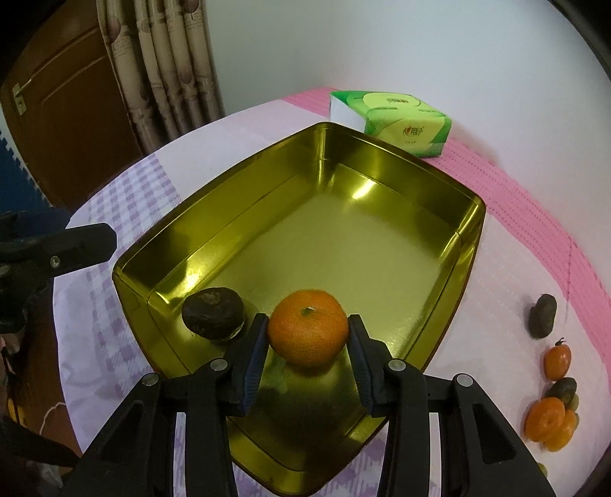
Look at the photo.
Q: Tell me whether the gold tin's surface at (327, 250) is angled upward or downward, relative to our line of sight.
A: upward
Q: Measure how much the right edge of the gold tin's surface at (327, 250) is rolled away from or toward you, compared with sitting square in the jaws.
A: toward me by 1 degree
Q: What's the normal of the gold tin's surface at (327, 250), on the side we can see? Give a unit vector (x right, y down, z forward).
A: x=-0.02, y=-0.56, z=-0.83
